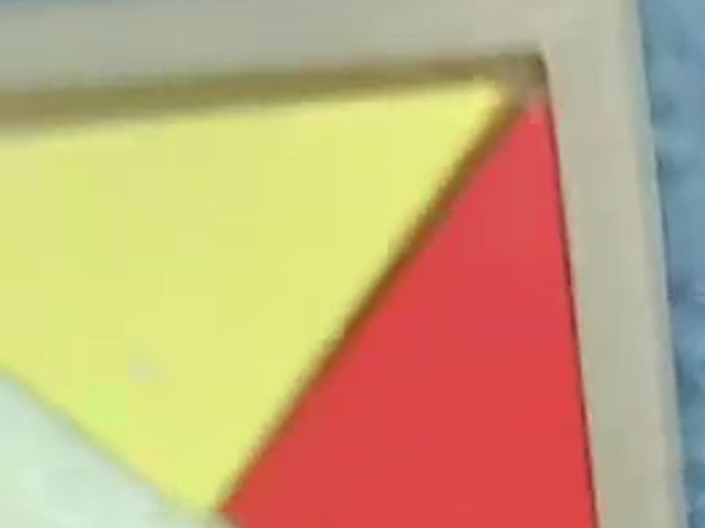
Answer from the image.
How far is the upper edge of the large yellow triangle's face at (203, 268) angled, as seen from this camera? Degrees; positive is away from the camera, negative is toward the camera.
0
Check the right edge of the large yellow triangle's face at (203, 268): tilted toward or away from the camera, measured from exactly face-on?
toward the camera
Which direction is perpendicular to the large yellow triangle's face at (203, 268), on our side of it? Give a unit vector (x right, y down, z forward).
(-0.46, -0.02, -0.89)
